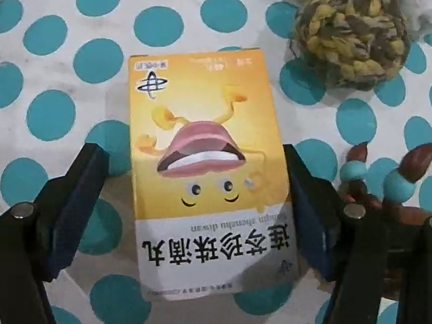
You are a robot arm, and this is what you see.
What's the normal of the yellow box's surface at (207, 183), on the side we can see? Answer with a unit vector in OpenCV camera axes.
(0.12, -0.17, -0.98)
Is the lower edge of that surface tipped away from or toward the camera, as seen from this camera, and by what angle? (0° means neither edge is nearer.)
Toward the camera by 6 degrees.
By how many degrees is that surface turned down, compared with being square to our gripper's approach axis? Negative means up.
-43
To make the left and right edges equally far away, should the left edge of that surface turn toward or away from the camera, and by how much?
Turn it away from the camera by 5 degrees.
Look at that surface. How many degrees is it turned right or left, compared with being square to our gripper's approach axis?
Right by 1 degree.
